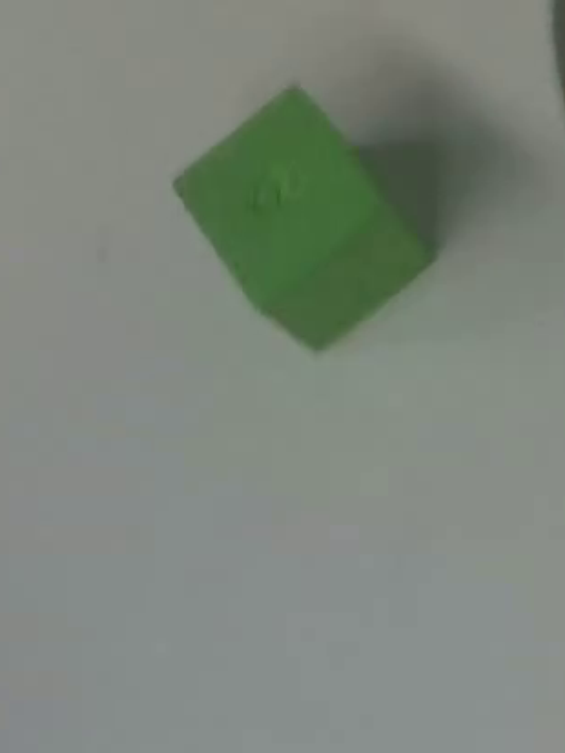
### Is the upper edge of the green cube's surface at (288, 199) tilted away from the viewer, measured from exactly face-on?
yes

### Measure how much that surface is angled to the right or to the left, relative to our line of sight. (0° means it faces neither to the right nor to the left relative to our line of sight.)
to the left by 22 degrees

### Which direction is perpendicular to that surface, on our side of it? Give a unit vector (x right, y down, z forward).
x=-0.35, y=-0.25, z=-0.90

